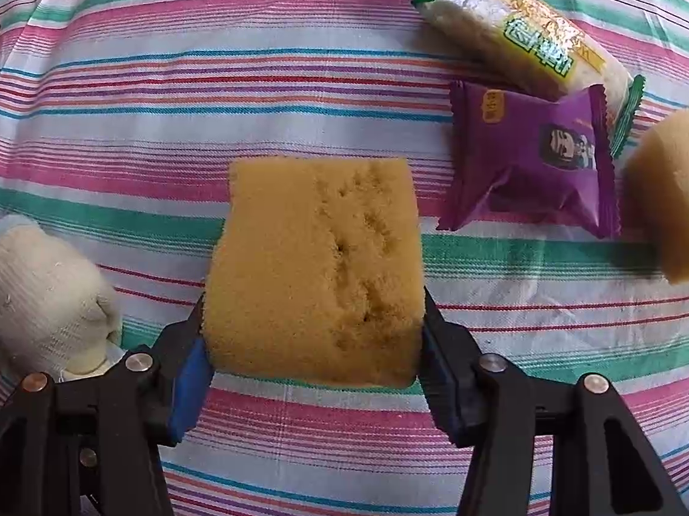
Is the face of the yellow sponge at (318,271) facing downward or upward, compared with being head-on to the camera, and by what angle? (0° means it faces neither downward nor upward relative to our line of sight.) 13 degrees up
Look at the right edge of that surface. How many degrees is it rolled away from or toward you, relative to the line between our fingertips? 2 degrees away
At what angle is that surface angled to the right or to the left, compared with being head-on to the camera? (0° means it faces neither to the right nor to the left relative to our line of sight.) 3 degrees right
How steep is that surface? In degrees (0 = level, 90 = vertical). 13 degrees
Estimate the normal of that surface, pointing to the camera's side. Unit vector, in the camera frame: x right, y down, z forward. (0.12, -0.26, -0.96)
